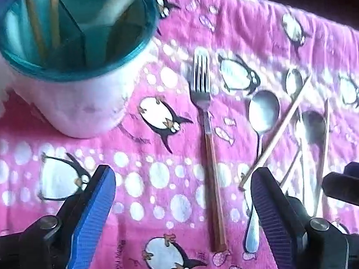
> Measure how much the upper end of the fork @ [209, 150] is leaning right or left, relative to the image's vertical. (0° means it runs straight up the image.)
7 degrees left
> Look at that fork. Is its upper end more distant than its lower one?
yes
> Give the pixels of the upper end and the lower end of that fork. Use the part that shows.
[194, 47] and [221, 251]
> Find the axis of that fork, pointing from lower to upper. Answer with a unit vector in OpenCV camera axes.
[-0.07, -0.89, 0.44]
